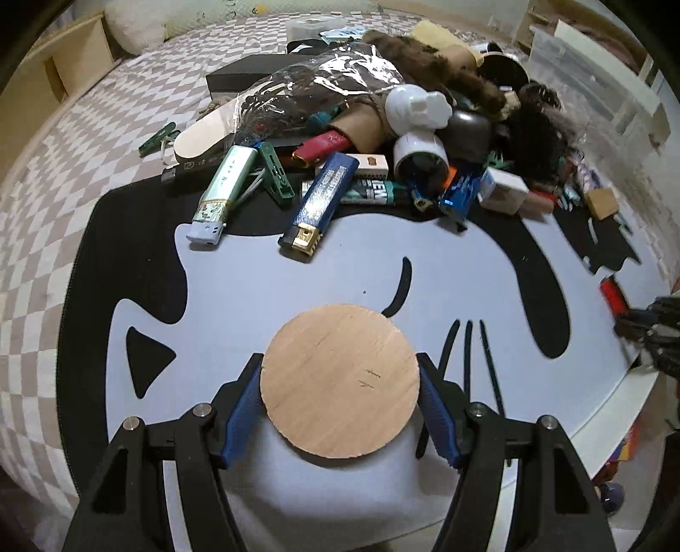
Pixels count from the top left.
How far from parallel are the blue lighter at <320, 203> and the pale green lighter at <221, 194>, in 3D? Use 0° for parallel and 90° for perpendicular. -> 9 deg
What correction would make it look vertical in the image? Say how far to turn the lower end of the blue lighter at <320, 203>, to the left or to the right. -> turn it to the right by 28 deg
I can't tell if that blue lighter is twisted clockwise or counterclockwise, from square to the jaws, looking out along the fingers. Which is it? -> clockwise
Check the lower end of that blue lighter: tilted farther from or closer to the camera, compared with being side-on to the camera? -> closer to the camera
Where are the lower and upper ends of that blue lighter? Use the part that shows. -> <295, 253> and <347, 153>
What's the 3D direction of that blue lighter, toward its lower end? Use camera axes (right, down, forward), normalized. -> [-0.37, 0.88, -0.30]
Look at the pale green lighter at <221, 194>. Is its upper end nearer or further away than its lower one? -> further away
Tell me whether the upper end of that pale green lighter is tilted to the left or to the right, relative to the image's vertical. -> to the right
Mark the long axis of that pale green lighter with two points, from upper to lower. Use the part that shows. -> <247, 144> and <199, 245>
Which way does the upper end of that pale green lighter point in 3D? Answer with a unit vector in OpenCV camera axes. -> [0.21, -0.93, 0.29]
